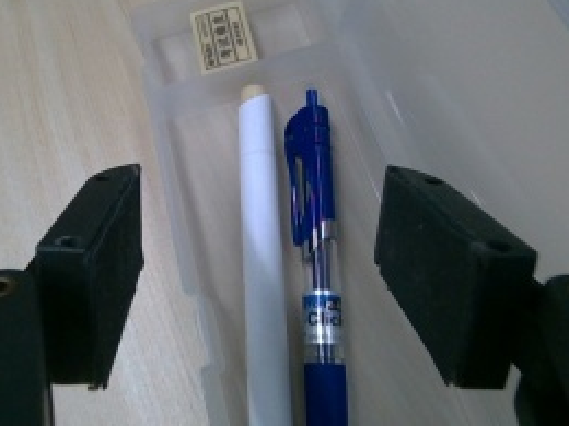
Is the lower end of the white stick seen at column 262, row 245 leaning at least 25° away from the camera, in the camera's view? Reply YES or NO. NO
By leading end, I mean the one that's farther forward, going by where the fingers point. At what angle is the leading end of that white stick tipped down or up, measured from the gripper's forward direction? 48° up
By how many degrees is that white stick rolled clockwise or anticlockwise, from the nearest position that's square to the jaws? 2° anticlockwise
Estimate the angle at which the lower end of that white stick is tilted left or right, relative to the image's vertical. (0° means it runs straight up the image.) 3° right
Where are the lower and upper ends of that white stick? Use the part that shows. column 272, row 424 and column 252, row 86
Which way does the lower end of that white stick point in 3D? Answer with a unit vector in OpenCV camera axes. [0.07, 0.95, -0.30]
